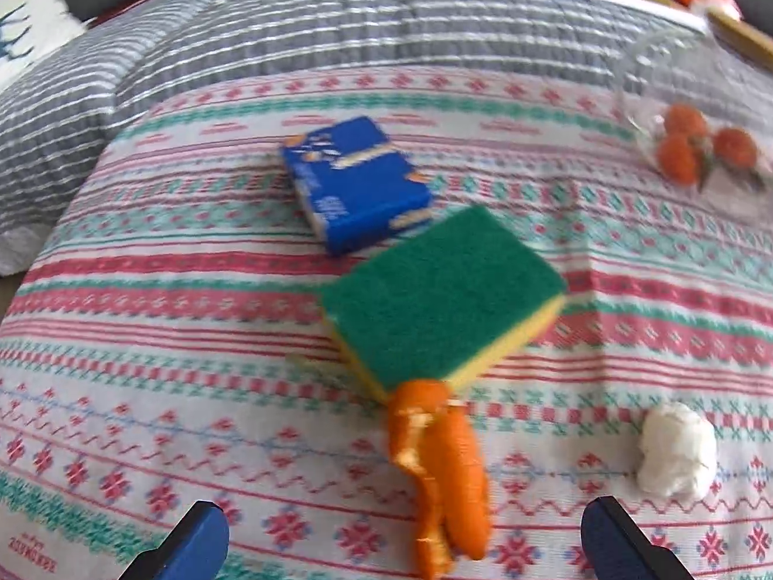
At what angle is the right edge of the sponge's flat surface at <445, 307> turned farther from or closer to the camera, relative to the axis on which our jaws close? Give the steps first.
Normal (right, down, forward): [-0.06, -0.58, -0.82]
Line between the fingertips: [1.00, 0.00, -0.05]
Result: 1° closer

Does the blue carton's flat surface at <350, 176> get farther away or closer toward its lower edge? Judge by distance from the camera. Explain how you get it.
Normal (right, down, forward): [-0.05, -0.60, -0.80]
Result: closer

